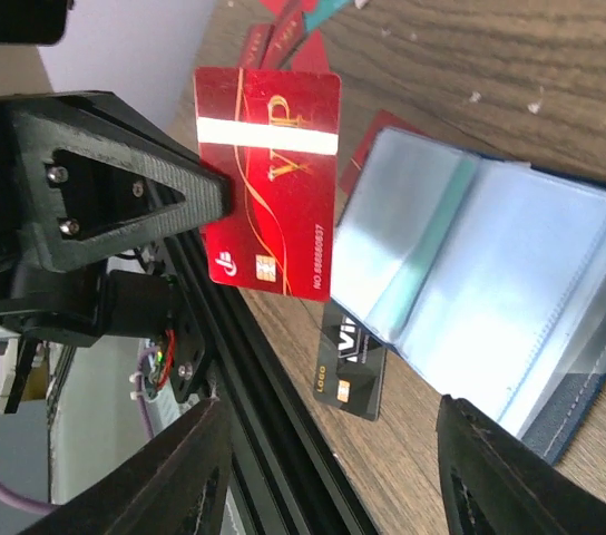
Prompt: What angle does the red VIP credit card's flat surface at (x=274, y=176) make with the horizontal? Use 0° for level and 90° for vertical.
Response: 45°

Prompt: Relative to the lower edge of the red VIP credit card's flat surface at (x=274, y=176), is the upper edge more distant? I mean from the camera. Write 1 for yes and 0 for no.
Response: 0

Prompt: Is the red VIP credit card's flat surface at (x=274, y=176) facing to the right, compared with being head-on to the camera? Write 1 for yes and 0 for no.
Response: 0

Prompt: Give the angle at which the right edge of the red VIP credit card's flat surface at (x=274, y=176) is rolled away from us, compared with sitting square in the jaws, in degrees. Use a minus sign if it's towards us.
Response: -16

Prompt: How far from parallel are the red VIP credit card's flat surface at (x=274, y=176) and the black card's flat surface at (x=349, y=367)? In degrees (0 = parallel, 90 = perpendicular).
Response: 45°

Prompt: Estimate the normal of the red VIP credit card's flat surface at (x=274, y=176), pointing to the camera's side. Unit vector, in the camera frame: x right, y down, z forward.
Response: x=-0.33, y=0.39, z=-0.86

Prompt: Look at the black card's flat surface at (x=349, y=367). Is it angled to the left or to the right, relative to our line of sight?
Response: To the left

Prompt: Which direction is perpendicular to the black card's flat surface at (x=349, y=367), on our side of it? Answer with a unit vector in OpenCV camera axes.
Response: x=-0.79, y=-0.17, z=-0.58

